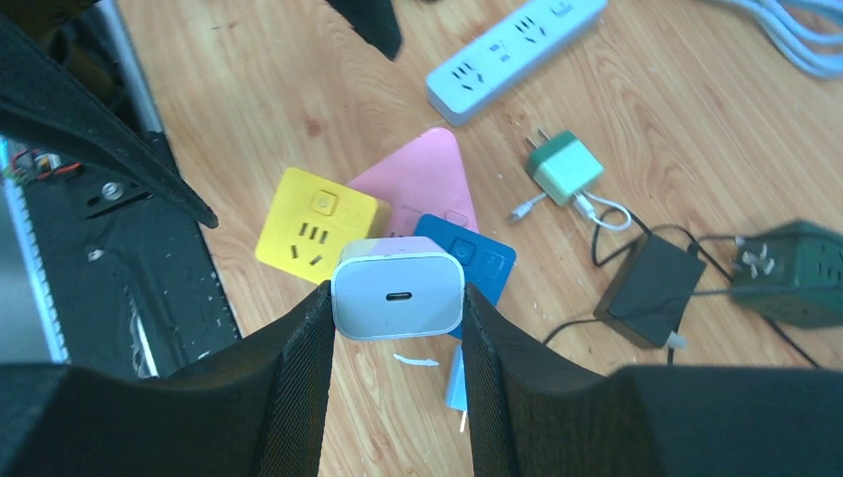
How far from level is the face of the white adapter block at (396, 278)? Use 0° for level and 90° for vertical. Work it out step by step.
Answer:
Normal (right, down, forward): [0.11, 0.05, -0.99]
Up: [0.02, -0.24, -0.97]
Result: 18°
